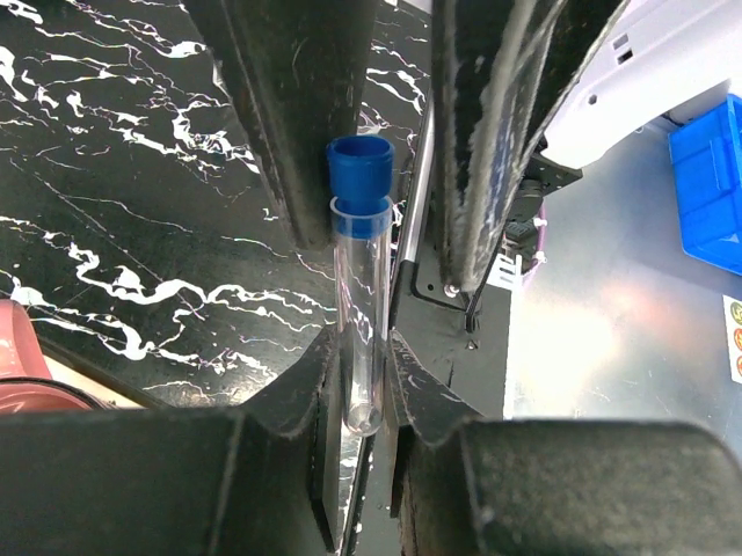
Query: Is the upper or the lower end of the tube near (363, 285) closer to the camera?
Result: upper
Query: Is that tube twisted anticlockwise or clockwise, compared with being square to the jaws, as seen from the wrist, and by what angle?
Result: 0 degrees
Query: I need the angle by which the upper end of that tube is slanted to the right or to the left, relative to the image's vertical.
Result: 0 degrees
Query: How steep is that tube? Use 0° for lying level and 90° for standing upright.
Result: 51 degrees
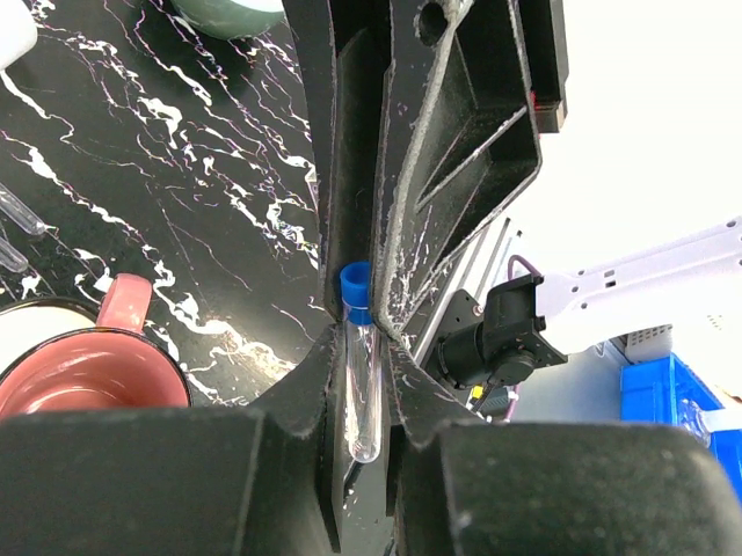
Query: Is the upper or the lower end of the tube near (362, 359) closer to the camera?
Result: upper
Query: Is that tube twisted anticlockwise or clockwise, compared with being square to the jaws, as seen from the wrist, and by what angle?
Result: anticlockwise by 5 degrees
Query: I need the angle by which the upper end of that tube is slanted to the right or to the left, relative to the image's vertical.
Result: left by 4 degrees
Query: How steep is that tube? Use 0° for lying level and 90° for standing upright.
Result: 30 degrees
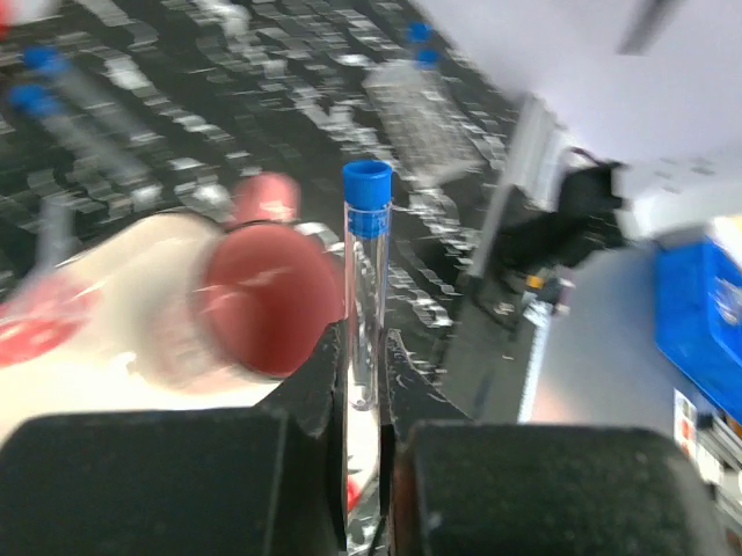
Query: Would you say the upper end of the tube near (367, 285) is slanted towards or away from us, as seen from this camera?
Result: towards
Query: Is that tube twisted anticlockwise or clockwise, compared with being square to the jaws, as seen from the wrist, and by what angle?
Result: 0 degrees
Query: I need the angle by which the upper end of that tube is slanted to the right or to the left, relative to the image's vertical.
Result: right by 1 degree
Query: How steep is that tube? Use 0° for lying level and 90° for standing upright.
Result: 39 degrees
